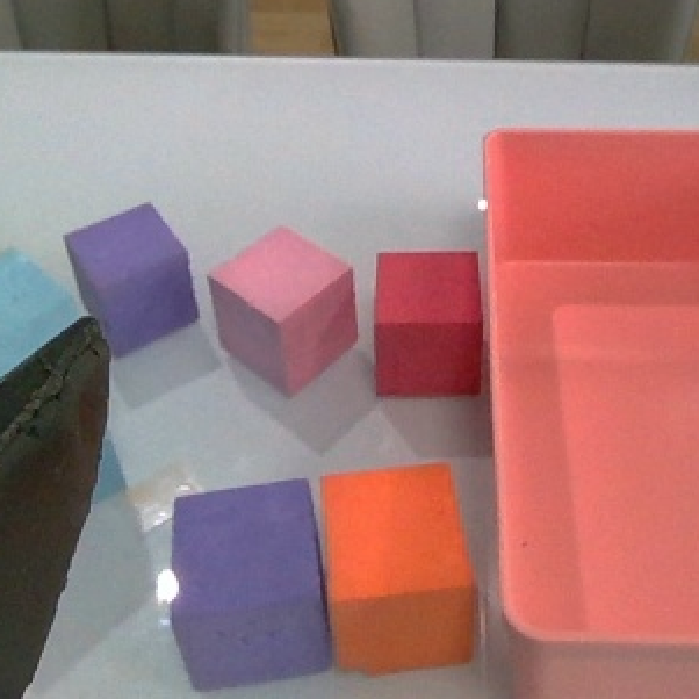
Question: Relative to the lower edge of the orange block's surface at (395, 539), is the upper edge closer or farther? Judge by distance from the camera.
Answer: Farther.

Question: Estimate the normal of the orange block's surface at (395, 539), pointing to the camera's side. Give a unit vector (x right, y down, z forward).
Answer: (-0.06, -0.66, -0.75)

